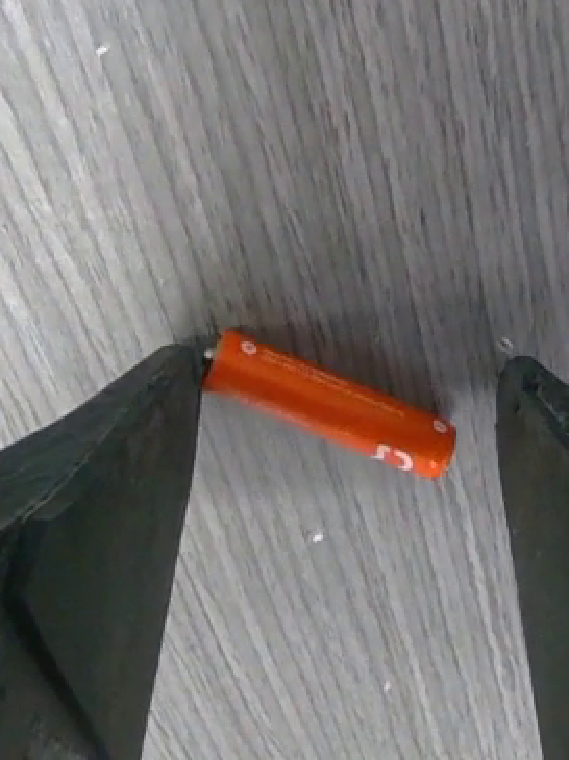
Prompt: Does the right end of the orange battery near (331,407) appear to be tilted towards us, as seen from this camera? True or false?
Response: False

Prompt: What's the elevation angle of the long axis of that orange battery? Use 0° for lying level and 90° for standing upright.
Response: 2°

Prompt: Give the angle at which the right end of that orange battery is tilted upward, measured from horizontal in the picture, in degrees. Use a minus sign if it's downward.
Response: -23

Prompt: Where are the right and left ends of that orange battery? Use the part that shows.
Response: (452,457) and (210,356)

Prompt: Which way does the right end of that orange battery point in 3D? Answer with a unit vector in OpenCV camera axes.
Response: (0.91, 0.38, 0.14)

